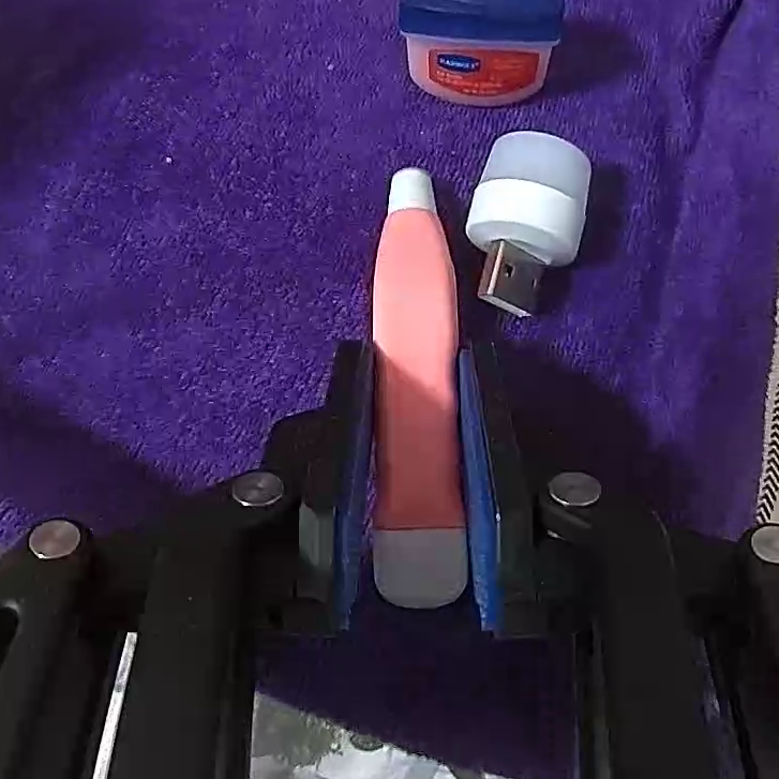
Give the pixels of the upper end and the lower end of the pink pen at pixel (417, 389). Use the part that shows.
(410, 168) and (424, 608)
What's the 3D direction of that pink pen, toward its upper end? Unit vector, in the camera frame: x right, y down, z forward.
[-0.01, -0.96, 0.30]
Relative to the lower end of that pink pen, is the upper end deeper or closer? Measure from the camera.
deeper
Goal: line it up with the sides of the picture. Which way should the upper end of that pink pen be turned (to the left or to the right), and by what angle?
turn it to the right by 2°
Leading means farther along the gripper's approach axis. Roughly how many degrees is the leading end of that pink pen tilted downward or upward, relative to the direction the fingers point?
upward by 41°
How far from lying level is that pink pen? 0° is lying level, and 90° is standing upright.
7°
